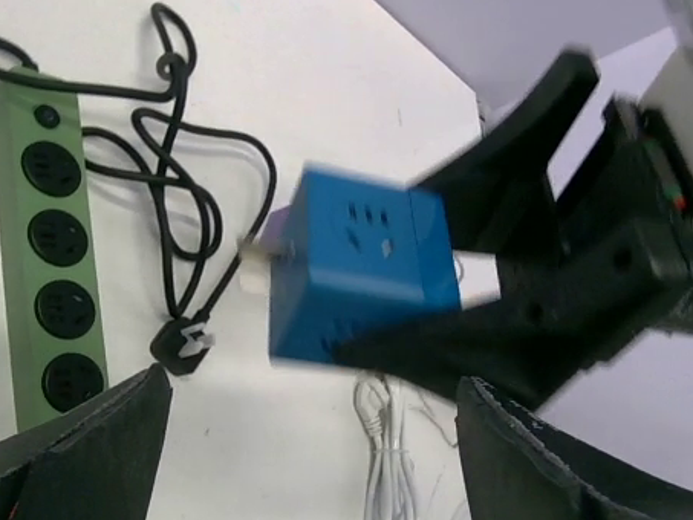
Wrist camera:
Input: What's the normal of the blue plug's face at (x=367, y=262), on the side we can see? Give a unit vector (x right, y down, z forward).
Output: [0.33, -0.62, -0.71]
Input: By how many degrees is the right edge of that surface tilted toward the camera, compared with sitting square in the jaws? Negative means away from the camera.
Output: -19
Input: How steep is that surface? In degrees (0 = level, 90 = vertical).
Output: 33°
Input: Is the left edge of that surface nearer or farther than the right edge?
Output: Nearer
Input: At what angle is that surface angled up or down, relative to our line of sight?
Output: 42° up
